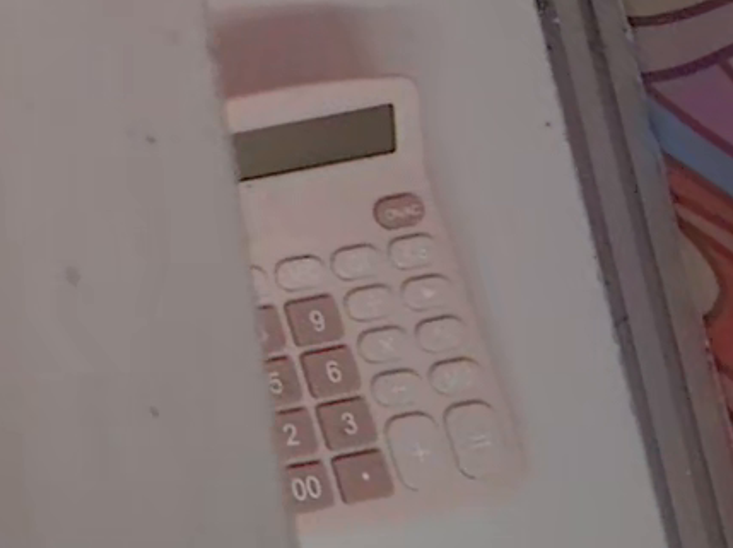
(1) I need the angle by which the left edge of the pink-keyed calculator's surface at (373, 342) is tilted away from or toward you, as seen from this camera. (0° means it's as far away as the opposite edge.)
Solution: 35° toward.
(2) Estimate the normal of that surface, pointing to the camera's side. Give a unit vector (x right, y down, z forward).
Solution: (0.57, -0.09, -0.82)
